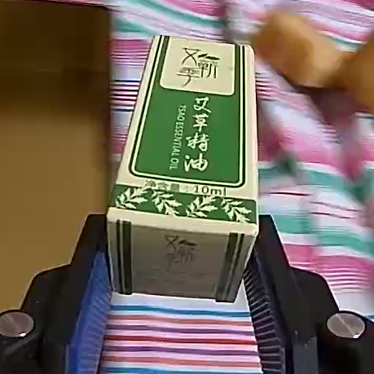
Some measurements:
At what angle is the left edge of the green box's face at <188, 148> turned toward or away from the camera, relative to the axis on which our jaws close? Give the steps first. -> Normal (right, down, forward): [0.08, -0.57, -0.82]
Line between the fingertips: [1.00, 0.00, 0.04]
Result: 3 deg toward the camera
